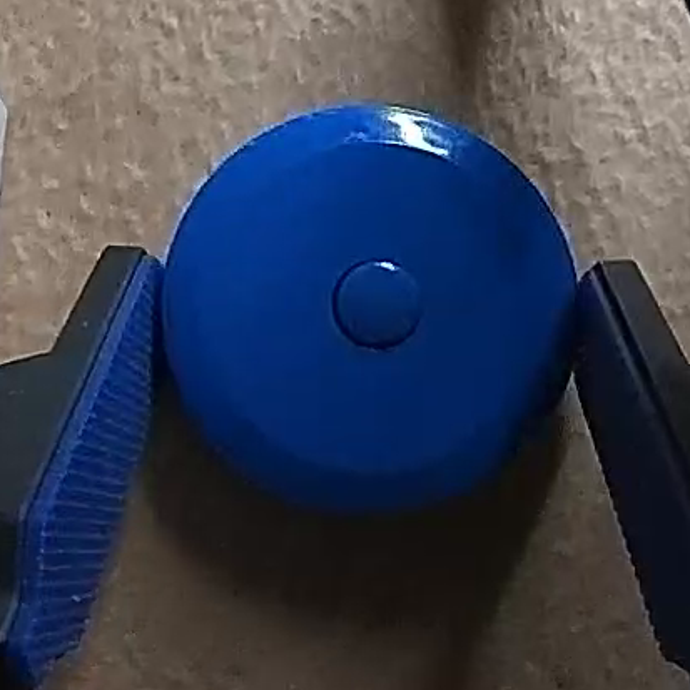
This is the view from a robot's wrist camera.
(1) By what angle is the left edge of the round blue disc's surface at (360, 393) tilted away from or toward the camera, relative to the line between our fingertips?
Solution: Toward the camera by 3°
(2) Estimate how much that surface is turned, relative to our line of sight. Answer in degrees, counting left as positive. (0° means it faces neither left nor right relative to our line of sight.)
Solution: -3
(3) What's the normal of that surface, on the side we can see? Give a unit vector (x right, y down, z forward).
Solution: x=0.04, y=-0.03, z=-1.00
